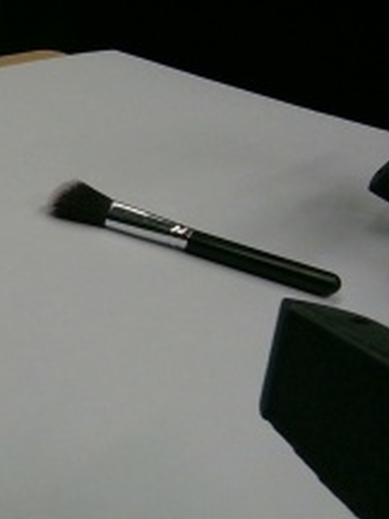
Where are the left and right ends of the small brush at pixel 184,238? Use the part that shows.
54,196 and 339,288

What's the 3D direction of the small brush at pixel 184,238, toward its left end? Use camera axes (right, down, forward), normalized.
[-0.94, -0.35, -0.02]

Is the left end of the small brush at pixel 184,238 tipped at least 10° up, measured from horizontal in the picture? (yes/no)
yes

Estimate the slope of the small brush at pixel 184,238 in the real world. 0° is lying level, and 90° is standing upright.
1°

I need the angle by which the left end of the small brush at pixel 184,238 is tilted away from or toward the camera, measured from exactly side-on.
0°

